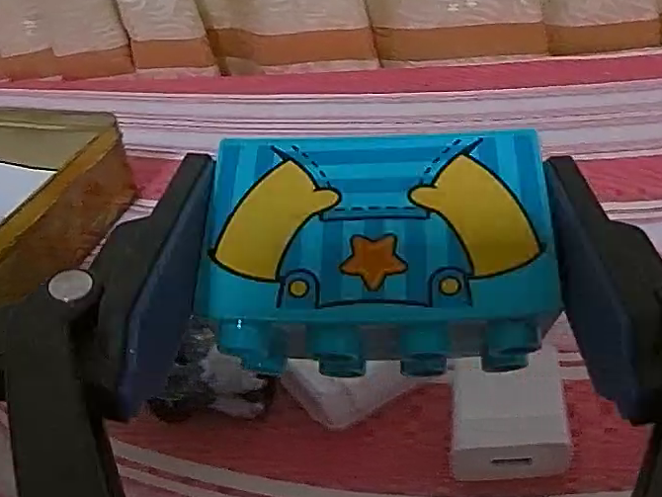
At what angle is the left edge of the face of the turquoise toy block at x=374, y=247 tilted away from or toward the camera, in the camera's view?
4° away
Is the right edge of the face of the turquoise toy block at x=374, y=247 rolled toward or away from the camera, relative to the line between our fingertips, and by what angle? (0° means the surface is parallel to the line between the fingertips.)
4° toward
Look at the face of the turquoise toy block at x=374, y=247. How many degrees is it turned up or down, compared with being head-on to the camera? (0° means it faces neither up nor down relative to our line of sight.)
22° up
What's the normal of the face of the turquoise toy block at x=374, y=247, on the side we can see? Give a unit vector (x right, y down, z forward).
[-0.13, -0.38, -0.92]
